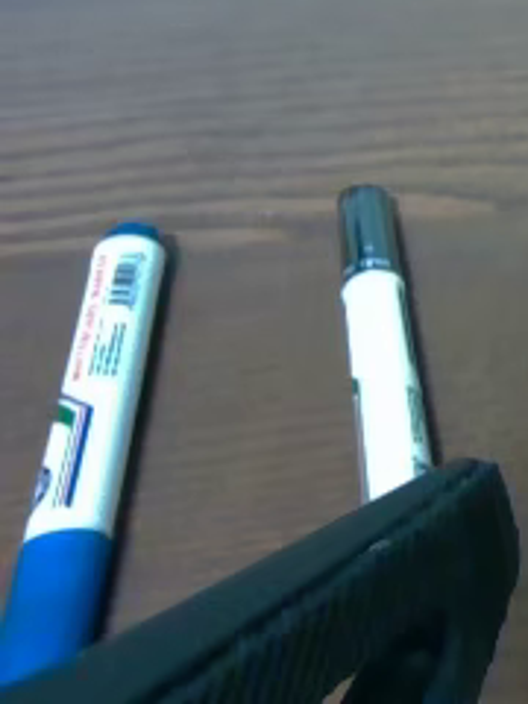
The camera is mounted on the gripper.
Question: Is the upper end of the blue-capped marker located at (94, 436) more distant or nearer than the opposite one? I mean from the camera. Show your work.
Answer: Ends: upper (132, 223); lower (47, 676)
Axis, lower to upper (right, down, forward): (-0.01, -0.78, 0.63)
Result: more distant

